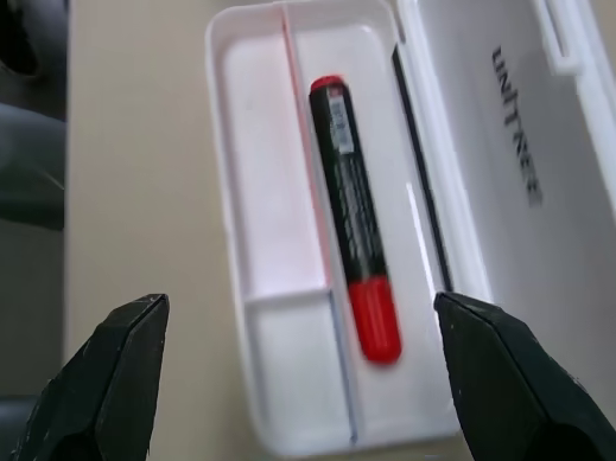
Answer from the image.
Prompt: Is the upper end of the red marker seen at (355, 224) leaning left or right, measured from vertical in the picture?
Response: Left.

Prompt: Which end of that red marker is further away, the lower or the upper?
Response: The upper end.

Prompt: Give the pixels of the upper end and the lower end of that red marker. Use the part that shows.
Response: (326, 76) and (383, 365)

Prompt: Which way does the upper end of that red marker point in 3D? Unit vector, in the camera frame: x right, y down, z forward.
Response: x=-0.17, y=-0.94, z=0.30

